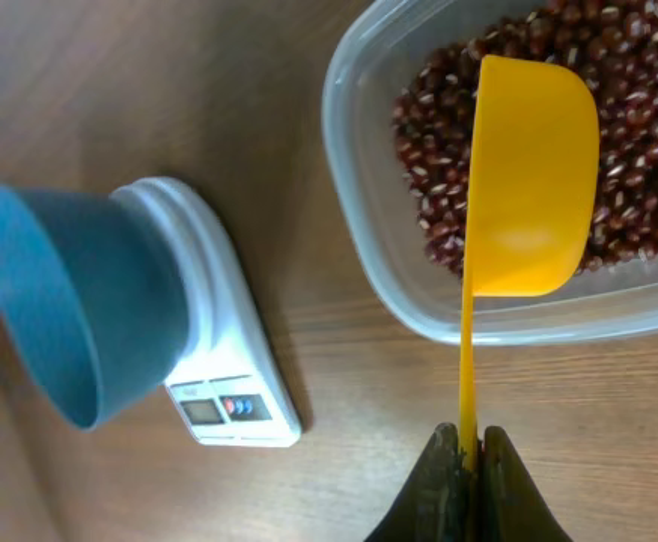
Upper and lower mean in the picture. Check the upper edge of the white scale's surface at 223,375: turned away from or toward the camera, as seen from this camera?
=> Toward the camera
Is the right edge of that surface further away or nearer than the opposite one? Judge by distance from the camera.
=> Nearer
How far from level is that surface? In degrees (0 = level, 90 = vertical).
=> 7°
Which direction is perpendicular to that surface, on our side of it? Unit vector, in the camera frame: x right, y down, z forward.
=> (-0.70, 0.35, -0.62)
